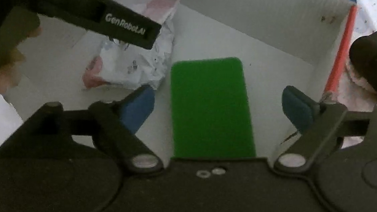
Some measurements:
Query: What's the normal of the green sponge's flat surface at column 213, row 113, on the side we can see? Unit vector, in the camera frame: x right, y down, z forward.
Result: x=-0.12, y=-0.31, z=-0.94
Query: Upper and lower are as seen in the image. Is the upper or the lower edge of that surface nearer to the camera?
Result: The lower edge.
